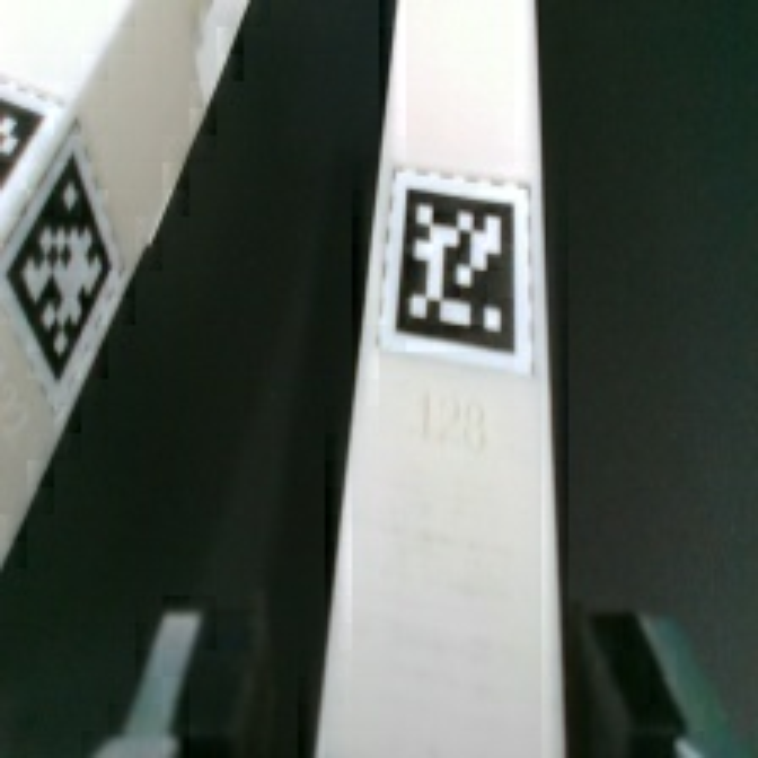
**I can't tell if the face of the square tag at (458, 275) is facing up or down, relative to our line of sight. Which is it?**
Up

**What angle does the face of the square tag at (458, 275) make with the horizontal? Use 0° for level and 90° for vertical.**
1 deg

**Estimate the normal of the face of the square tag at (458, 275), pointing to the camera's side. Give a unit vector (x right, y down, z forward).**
(0.00, -0.60, -0.80)

